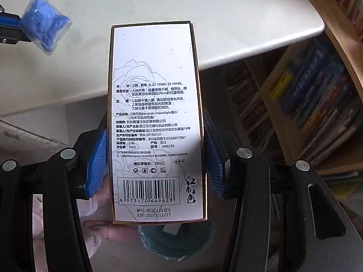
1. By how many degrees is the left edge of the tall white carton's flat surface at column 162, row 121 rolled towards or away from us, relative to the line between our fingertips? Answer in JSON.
{"direction": "away", "degrees": 3}
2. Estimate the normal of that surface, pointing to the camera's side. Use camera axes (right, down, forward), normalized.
[0.06, -0.04, -1.00]
